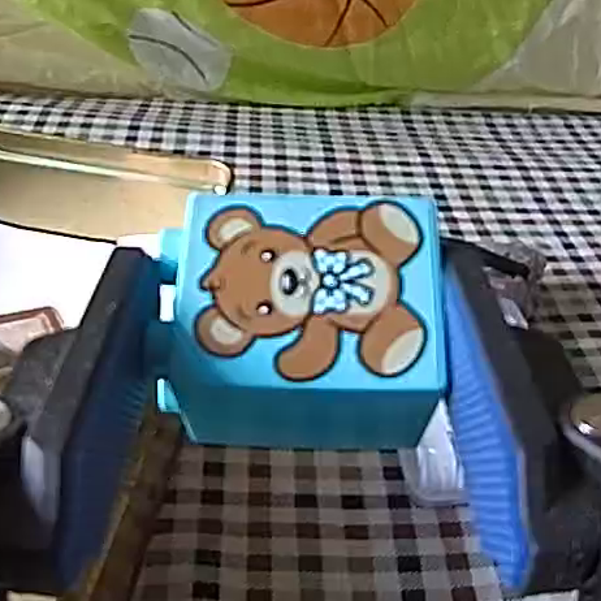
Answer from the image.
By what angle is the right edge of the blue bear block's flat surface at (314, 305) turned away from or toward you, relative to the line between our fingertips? toward me by 1°
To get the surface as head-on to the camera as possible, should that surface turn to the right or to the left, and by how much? turn it to the left by 1°
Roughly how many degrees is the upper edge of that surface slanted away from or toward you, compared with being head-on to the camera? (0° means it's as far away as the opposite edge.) away from me by 22°
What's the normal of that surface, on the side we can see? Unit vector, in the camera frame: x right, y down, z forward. x=0.01, y=-0.38, z=-0.92
